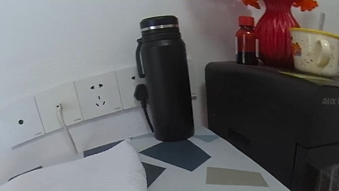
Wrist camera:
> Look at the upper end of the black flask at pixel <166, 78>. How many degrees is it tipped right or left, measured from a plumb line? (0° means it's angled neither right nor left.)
left by 2°
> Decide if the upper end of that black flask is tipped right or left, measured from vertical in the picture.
left
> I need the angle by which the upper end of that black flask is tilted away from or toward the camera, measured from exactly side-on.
toward by 6°
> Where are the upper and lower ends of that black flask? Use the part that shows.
<154, 17> and <177, 140>
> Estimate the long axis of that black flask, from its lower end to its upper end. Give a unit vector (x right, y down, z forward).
x=-0.16, y=-0.97, z=-0.16
